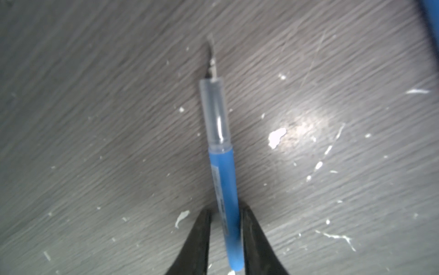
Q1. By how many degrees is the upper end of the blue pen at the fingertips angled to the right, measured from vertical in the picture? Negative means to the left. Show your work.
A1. Ends: upper (205, 36); lower (236, 271)
Result: -7

